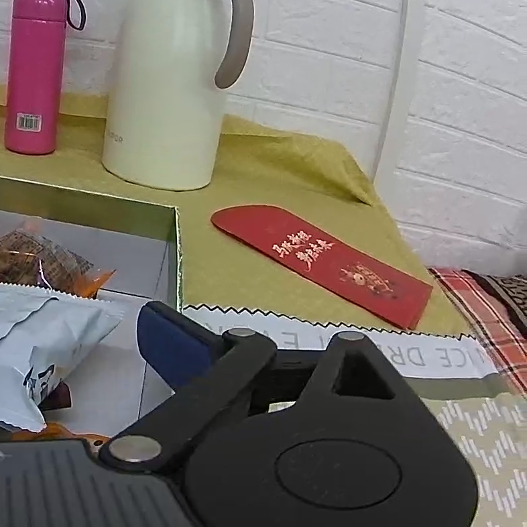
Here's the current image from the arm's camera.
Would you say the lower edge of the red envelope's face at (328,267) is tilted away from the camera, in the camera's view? No
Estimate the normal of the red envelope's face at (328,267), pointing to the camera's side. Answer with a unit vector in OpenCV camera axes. (0.26, -0.85, -0.45)
